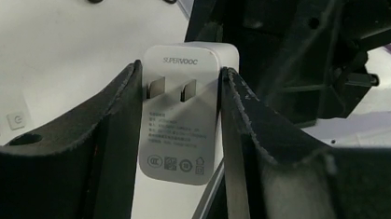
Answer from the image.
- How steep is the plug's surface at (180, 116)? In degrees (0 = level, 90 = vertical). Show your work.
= Normal (right, down, forward): (-0.14, 0.23, -0.96)
Up: (0.78, -0.33, -0.53)
Result: 71°
